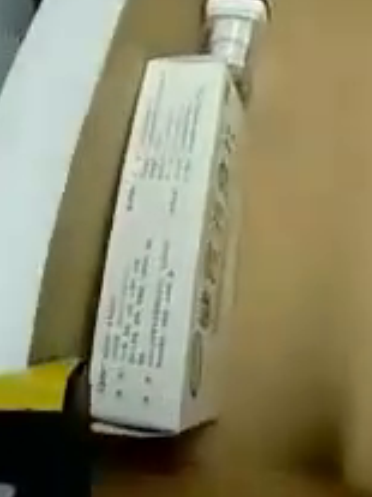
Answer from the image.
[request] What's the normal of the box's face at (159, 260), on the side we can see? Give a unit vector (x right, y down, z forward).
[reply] x=-0.18, y=-0.24, z=-0.95
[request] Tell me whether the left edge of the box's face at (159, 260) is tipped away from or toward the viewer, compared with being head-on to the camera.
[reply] Away from the viewer
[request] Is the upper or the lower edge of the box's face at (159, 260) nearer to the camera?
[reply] The lower edge
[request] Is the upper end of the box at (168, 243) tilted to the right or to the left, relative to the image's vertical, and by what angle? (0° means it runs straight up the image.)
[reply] To the right by 7 deg
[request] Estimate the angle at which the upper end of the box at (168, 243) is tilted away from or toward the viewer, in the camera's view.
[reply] Away from the viewer by 14 deg
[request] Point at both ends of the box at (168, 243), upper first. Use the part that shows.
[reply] (196, 55) and (149, 431)
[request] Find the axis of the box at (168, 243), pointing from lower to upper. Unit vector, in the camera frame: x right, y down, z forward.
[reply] x=0.12, y=-0.97, z=0.21
